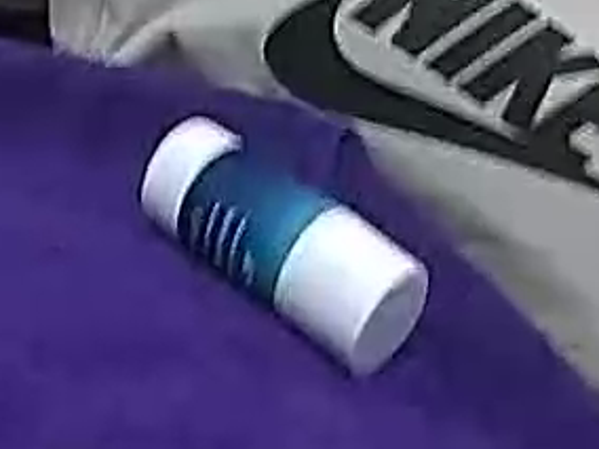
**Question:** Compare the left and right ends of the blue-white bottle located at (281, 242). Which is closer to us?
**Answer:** Right.

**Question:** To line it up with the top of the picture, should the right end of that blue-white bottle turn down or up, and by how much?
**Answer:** Turn it up by 35 deg.

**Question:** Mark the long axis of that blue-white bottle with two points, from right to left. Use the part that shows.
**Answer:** (408, 337) and (149, 154)

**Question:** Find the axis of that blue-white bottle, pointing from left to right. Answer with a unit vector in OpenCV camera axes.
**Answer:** [0.77, 0.50, -0.40]

